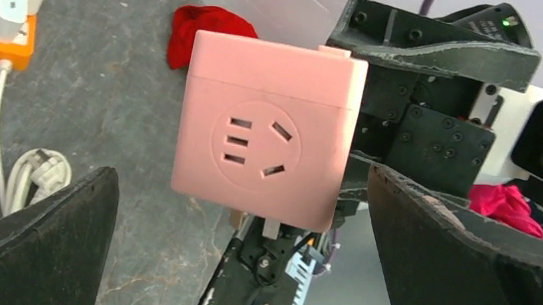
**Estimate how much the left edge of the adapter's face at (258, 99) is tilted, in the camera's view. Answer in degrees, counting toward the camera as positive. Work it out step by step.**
Normal (right, down, forward): (-0.19, 0.19, -0.96)
Result: -13

